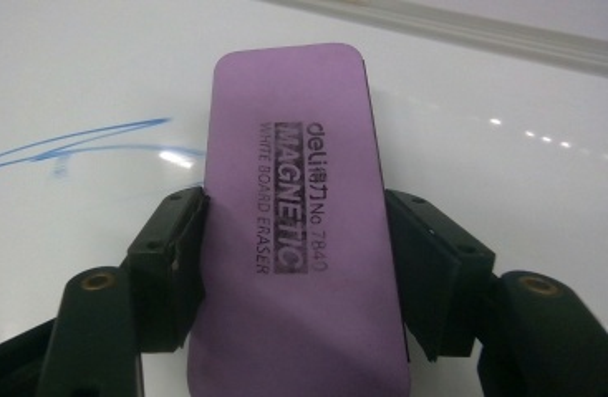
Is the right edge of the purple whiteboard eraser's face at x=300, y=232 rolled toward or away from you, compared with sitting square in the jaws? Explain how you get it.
Normal (right, down, forward): x=-0.01, y=-0.36, z=-0.93
Line between the fingertips: x=0.99, y=0.01, z=0.14
Result: Toward
